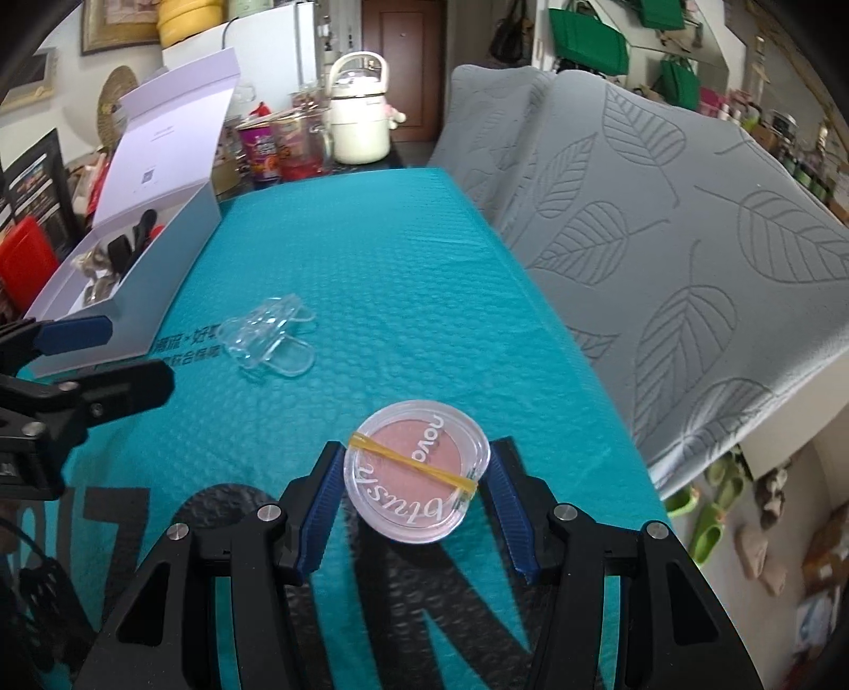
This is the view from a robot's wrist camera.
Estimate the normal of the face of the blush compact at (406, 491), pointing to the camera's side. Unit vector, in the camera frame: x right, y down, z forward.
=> [0.02, -0.64, -0.76]
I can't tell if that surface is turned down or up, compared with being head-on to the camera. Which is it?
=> Up
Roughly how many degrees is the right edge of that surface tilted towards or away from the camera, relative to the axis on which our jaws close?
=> 0°
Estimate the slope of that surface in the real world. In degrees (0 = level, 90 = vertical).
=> 2°
